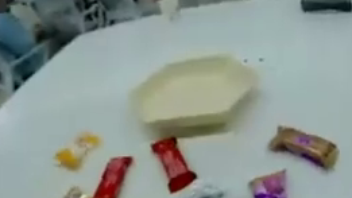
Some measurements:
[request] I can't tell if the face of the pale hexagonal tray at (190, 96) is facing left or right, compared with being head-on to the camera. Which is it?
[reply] Left
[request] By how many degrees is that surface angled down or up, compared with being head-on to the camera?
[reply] 58° up
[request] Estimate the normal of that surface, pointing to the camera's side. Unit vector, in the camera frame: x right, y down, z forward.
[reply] x=-0.25, y=-0.82, z=-0.51
